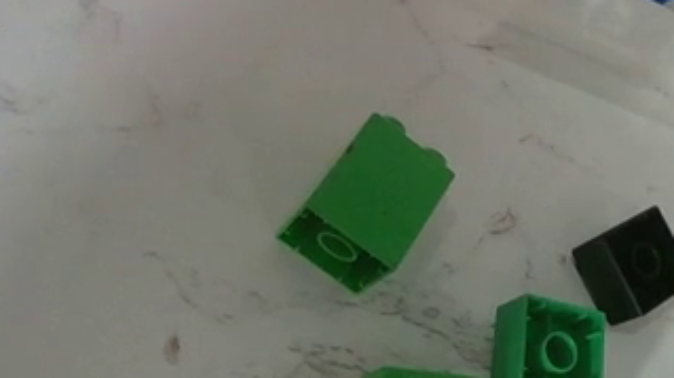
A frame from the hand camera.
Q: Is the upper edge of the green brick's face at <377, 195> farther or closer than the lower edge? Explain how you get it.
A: Normal (right, down, forward): x=0.32, y=-0.33, z=-0.89
Result: farther
